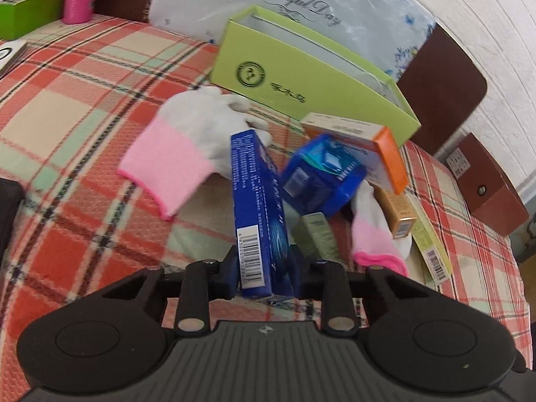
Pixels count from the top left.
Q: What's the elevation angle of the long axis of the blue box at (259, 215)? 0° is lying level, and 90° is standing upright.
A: 1°
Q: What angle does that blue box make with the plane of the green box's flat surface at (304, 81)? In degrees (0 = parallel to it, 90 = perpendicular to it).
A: 73°
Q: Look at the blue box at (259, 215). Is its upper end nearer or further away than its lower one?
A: further away
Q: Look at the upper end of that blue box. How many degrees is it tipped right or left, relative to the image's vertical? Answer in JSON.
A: {"direction": "left", "degrees": 7}
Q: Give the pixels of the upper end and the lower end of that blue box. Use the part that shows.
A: (249, 130) and (270, 299)
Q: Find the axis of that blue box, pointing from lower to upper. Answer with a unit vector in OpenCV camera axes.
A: (-0.12, -0.84, 0.52)
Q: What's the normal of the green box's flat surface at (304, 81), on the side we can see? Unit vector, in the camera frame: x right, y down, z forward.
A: (-0.15, 0.78, -0.60)
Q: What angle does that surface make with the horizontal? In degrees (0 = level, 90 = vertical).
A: 88°
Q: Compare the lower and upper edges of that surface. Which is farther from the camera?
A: lower
